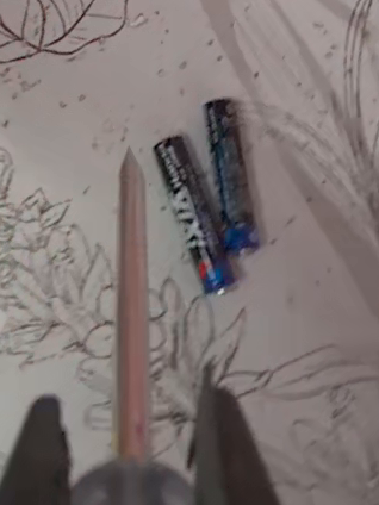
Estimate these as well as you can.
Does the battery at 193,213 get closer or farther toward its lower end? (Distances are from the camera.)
Closer

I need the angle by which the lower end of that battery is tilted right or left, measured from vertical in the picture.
Right by 19°

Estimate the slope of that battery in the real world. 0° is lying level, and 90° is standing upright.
0°

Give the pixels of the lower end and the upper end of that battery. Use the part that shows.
220,292 and 168,137

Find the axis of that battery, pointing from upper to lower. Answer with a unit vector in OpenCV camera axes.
x=0.34, y=0.94, z=-0.11

